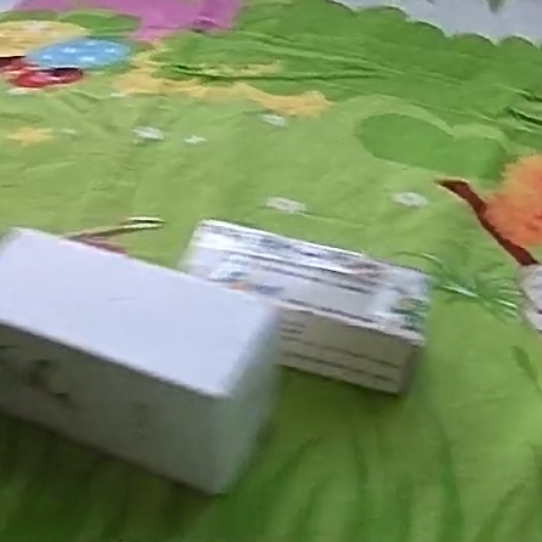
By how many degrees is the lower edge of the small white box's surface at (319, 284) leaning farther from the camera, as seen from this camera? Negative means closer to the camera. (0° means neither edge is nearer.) -45
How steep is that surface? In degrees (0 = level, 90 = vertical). 2 degrees.
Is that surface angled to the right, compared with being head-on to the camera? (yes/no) Yes.
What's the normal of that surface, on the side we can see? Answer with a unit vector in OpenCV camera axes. x=0.10, y=-0.72, z=-0.69
